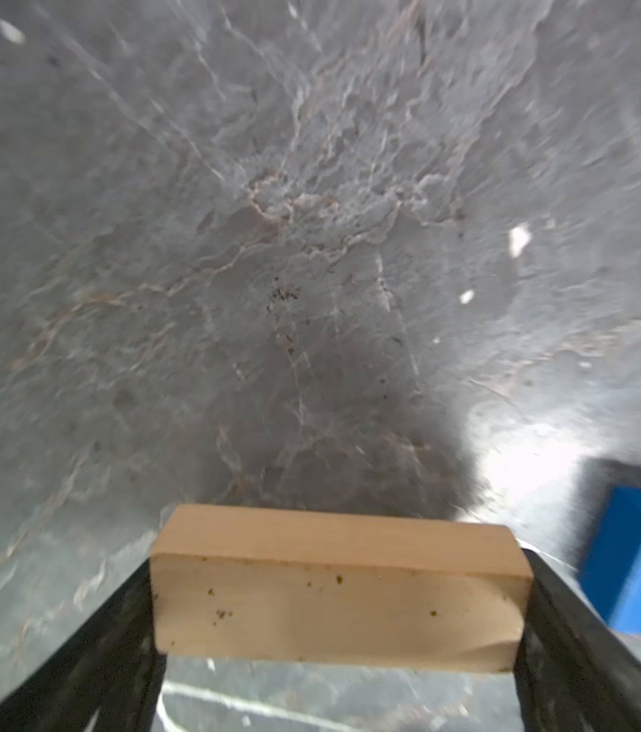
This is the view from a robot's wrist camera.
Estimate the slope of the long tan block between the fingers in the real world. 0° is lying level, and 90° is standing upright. 2 deg
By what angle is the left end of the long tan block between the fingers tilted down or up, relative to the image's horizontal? 6 deg up
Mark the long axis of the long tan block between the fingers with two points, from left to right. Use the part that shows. (x=146, y=573) and (x=537, y=614)
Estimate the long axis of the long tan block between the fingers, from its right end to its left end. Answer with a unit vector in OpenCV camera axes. [-0.99, -0.10, 0.04]
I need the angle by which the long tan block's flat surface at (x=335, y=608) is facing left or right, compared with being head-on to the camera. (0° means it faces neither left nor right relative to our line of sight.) 1 deg left
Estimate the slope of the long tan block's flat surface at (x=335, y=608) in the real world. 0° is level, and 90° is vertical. 1 deg
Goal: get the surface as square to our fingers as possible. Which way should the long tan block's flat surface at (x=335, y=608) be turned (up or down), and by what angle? turn it 13 deg down
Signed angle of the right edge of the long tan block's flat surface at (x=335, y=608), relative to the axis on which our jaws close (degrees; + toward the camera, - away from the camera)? 1
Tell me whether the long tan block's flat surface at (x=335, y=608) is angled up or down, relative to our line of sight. down
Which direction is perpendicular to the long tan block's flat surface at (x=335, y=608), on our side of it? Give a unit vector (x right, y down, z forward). [-0.05, 0.28, -0.96]
